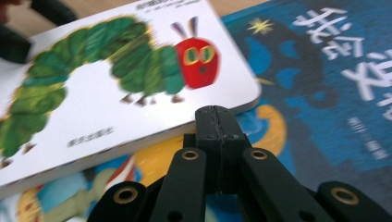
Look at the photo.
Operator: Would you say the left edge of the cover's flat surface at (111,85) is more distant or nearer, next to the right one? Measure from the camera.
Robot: More distant.
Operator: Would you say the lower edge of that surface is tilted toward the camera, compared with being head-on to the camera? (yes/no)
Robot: Yes.
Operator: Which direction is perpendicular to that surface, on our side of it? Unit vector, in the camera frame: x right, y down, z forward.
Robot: [-0.12, -0.47, -0.88]
